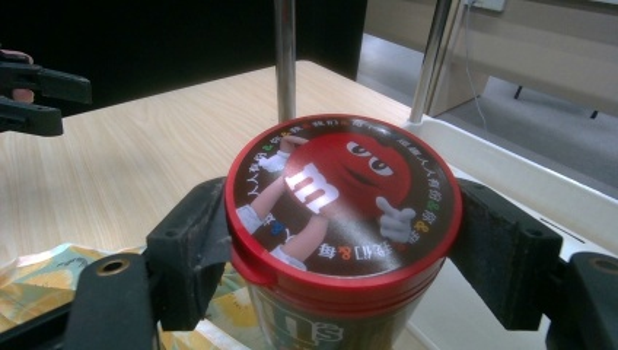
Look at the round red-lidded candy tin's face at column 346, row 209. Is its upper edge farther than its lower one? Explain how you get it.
Normal (right, down, forward): [0.04, -0.70, -0.72]
Result: Yes.

